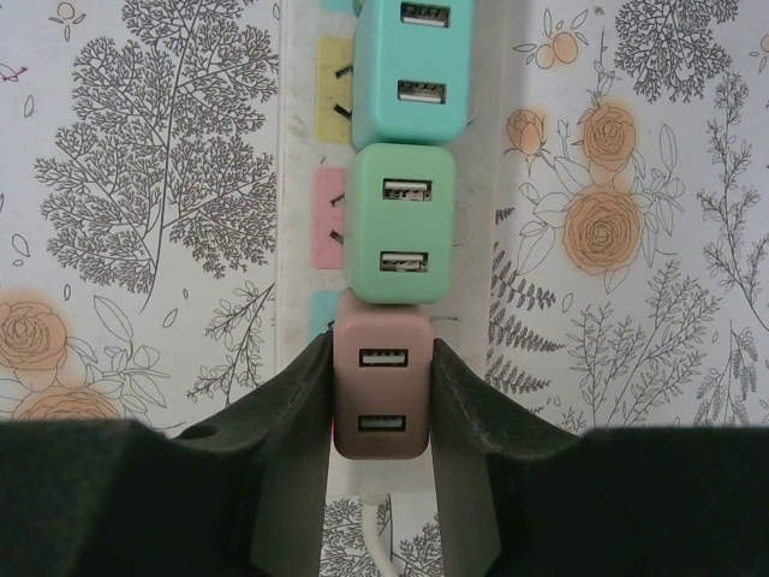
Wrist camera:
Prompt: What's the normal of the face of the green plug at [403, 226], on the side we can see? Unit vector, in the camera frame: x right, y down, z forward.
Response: x=0.11, y=0.17, z=-0.98

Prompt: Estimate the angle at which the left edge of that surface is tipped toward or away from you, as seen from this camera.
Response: toward me by 8°

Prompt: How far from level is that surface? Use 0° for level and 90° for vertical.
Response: 5°

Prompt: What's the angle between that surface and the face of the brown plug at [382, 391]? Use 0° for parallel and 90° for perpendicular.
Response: 0°

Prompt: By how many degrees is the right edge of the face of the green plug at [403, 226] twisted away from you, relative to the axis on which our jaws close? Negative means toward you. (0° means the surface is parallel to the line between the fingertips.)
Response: 7

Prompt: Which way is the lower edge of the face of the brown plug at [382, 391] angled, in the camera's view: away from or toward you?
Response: away from me

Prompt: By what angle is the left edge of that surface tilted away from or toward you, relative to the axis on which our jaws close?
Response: toward me by 6°

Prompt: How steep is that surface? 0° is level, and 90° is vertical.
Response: 5°

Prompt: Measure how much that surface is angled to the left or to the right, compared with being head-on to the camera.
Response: to the right by 6°

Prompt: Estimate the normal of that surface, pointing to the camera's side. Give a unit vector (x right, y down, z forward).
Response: x=0.10, y=0.17, z=-0.98

